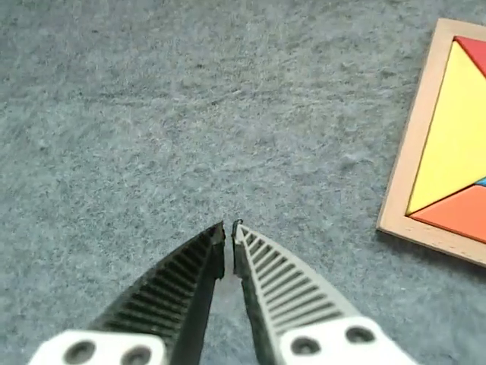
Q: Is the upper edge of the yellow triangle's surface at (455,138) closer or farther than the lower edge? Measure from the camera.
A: farther
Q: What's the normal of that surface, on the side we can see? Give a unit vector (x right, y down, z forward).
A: [-0.16, -0.24, -0.96]
